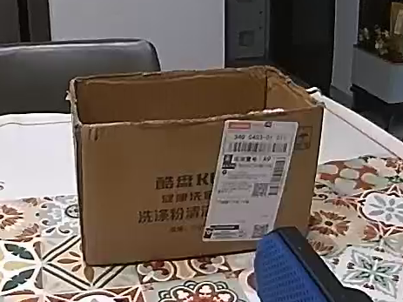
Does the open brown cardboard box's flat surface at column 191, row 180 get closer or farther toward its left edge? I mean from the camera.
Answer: Closer.
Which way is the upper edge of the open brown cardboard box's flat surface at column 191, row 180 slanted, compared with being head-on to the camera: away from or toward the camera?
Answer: Toward the camera.
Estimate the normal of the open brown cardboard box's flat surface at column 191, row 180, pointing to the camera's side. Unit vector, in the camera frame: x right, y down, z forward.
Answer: [0.25, 0.42, -0.87]
